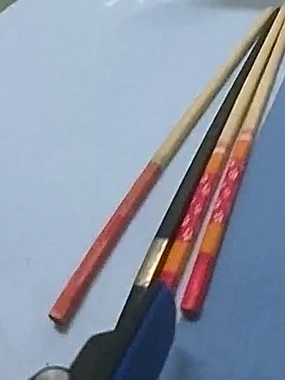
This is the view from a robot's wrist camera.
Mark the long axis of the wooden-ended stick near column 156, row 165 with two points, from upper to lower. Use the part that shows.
column 269, row 15 and column 55, row 323
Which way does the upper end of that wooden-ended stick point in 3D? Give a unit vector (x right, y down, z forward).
x=0.48, y=-0.69, z=0.54
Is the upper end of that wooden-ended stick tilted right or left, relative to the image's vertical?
Right
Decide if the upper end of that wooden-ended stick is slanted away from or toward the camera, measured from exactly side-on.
Away
